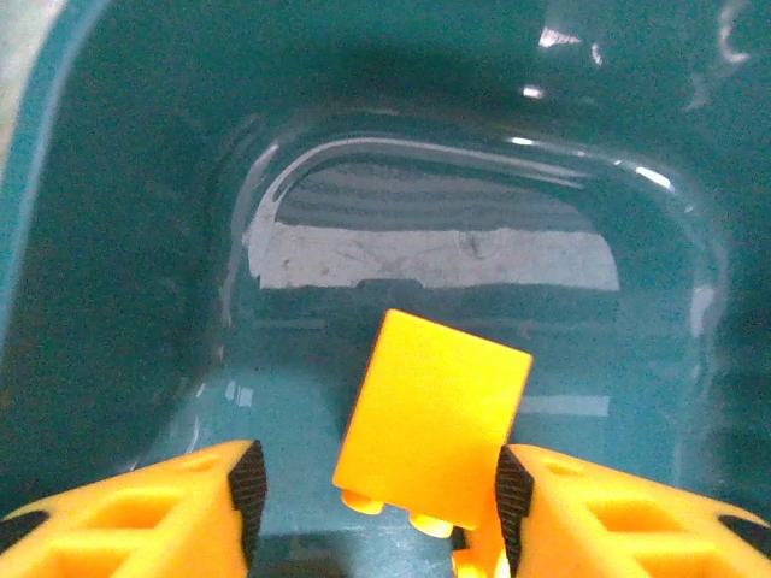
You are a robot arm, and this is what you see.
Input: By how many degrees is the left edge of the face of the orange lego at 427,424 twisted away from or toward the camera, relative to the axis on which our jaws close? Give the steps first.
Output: Normal (right, down, forward): (0.03, -0.07, -1.00)
Line between the fingertips: (1.00, 0.01, 0.01)
Result: 1° toward the camera
